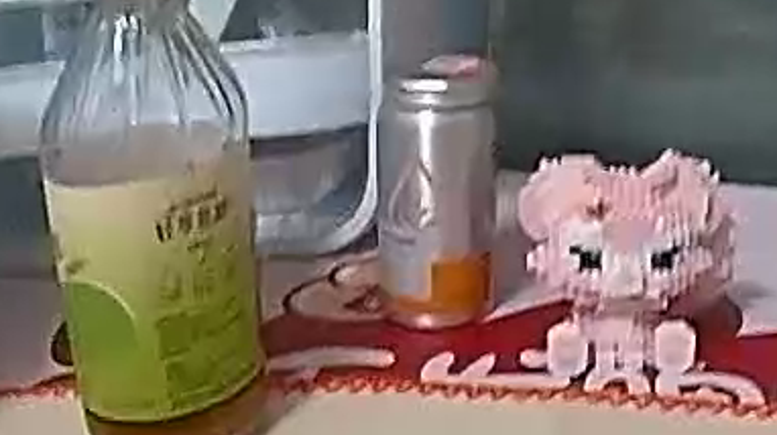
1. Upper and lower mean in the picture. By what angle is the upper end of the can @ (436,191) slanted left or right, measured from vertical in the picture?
1 degree right
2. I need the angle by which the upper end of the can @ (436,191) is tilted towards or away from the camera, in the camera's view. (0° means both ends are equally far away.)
16 degrees towards the camera
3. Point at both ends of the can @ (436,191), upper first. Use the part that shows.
(441,55) and (435,328)
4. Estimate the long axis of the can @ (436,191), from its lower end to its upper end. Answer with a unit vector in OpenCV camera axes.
(-0.03, -0.95, -0.30)
